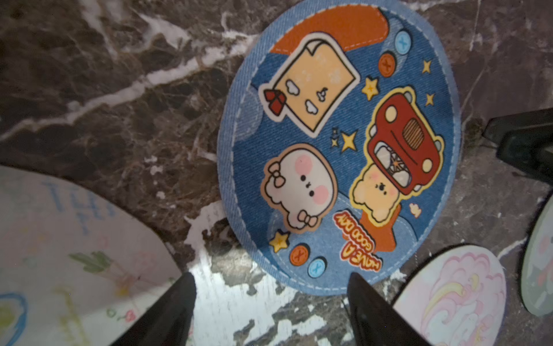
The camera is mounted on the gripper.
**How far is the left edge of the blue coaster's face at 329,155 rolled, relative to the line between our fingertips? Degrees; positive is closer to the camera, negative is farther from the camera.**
17

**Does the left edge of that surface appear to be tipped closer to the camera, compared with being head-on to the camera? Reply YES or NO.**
YES

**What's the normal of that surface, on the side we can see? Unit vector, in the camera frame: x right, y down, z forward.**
x=0.31, y=0.15, z=-0.94

